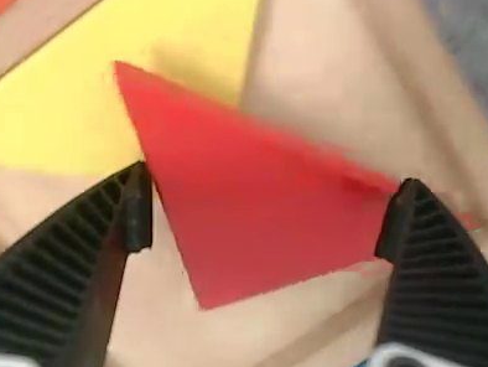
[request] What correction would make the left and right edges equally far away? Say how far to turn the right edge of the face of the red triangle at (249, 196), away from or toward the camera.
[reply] Turn it toward the camera by 4°.
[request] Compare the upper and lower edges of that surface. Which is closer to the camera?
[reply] Upper.
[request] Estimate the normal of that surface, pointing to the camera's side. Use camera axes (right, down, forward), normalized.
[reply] [0.05, 0.53, -0.84]
